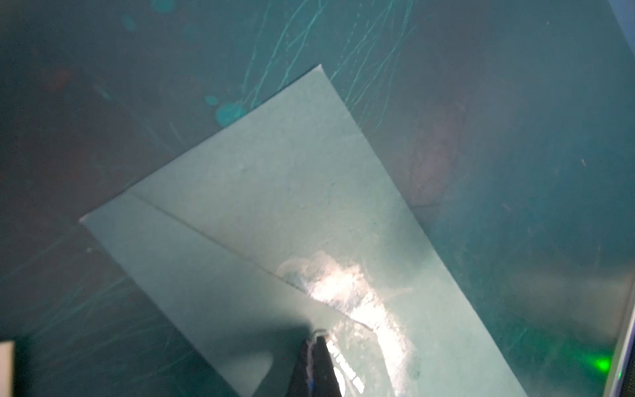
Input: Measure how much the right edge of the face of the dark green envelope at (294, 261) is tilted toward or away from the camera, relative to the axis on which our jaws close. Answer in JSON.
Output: {"direction": "away", "degrees": 19}
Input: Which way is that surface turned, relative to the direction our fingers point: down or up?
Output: Up.
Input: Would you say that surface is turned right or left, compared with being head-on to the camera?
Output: Right.
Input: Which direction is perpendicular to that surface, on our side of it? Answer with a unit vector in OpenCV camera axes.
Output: x=0.34, y=-0.09, z=-0.93
